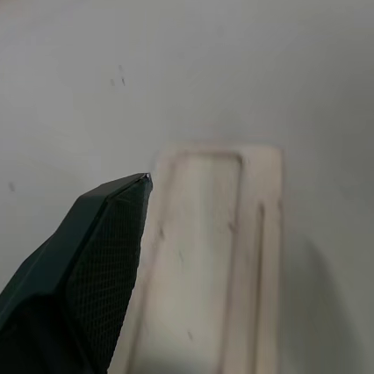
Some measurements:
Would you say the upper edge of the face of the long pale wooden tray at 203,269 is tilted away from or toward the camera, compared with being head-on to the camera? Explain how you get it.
Normal (right, down, forward): [-0.21, -0.51, -0.84]
Result: away
